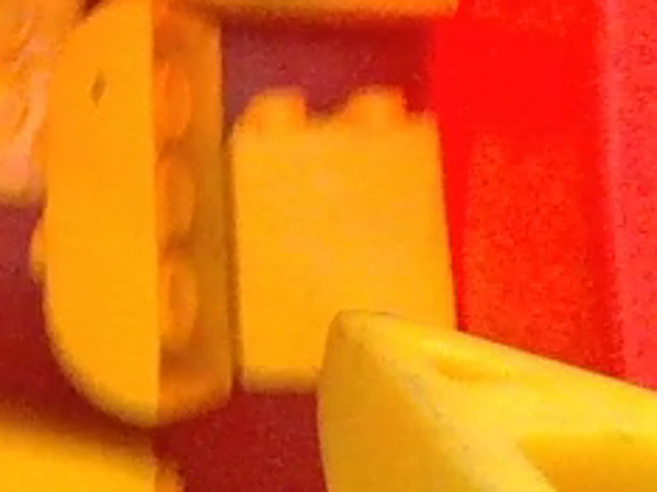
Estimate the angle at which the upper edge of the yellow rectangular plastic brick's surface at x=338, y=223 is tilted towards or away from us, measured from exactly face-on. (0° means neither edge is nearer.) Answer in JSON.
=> {"direction": "away", "degrees": 2}
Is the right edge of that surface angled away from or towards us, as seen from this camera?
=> away
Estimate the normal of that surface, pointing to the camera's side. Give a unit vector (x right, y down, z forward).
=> x=0.16, y=-0.02, z=-0.99
